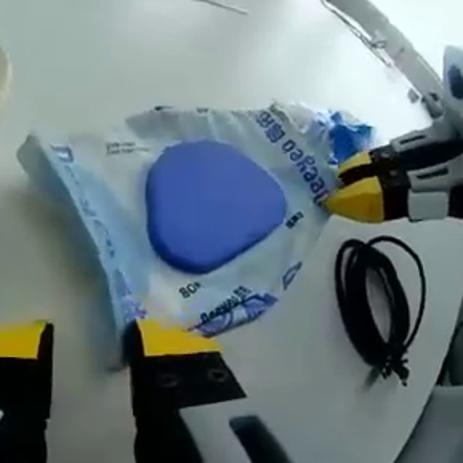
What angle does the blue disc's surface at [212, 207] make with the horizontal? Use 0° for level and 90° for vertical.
3°

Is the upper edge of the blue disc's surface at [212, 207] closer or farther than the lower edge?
farther

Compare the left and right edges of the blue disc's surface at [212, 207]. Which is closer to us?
left

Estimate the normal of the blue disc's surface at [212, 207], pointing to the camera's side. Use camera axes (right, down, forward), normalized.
(0.59, -0.40, -0.71)

